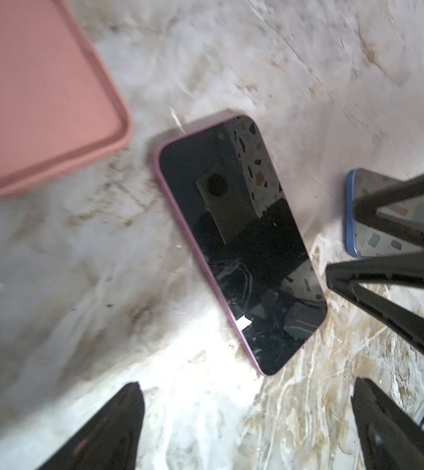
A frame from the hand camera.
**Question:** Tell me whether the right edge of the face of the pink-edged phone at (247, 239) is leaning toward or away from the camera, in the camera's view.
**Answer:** away

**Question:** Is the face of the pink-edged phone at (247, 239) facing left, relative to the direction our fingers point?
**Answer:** no

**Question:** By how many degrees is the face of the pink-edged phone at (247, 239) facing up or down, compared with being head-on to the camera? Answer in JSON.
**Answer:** {"direction": "up", "degrees": 3}

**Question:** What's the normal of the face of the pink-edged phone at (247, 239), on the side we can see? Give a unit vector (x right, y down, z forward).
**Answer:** (0.42, -0.06, -0.90)

